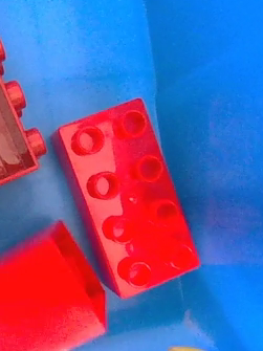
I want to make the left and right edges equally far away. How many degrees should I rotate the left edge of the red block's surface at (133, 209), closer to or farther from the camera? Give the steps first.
Normal (right, down, forward): x=0.30, y=-0.03, z=-0.95
Result: turn it 18° farther from the camera
